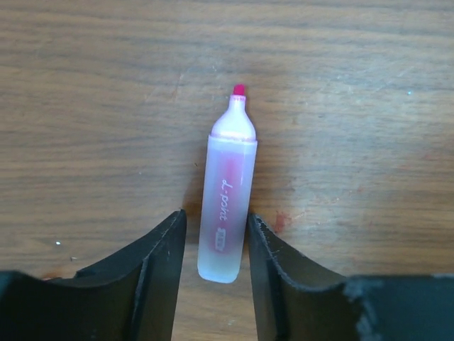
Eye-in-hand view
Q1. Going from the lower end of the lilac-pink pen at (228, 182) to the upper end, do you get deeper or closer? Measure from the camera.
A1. closer

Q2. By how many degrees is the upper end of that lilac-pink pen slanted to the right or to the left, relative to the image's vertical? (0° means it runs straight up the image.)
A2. 6 degrees right

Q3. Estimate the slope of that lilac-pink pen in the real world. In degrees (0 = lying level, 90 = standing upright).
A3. 3 degrees

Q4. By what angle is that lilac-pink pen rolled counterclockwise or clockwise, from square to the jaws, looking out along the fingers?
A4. 6 degrees CW

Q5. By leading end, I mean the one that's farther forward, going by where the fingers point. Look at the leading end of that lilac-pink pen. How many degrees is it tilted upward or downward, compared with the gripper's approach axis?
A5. 55 degrees up

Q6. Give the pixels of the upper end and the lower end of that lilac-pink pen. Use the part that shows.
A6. (238, 84) and (218, 282)

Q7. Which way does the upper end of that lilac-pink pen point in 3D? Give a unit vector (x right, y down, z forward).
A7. [0.10, -0.97, -0.22]

